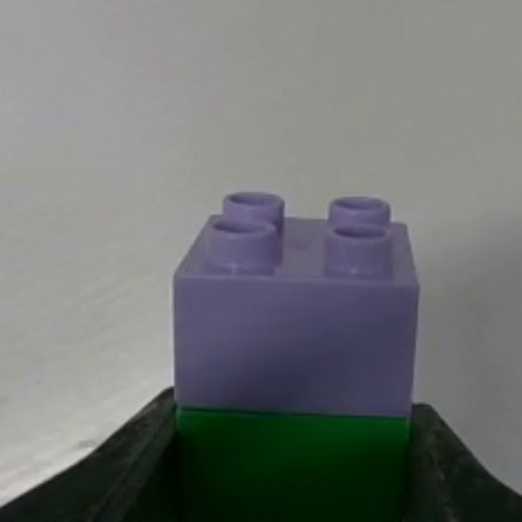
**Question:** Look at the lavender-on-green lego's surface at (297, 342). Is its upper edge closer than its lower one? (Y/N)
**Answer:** Y

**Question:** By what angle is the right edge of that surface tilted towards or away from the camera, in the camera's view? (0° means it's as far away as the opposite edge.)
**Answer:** 3° towards the camera

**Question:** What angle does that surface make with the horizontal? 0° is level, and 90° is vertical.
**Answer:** 25°

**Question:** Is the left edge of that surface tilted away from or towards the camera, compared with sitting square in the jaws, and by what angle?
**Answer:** 0°

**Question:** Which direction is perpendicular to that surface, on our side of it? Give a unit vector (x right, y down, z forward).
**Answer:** [-0.08, 0.25, -0.96]

